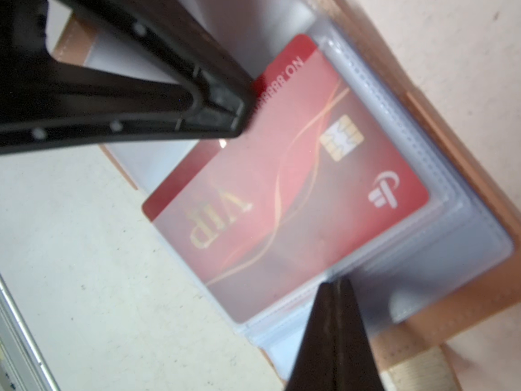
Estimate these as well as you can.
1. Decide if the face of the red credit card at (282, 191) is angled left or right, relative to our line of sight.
Left.
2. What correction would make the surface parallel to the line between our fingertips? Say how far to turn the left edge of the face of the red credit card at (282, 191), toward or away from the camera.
Turn it 15° toward the camera.
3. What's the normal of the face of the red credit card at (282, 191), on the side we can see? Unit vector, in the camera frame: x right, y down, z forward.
x=-0.46, y=0.40, z=-0.79
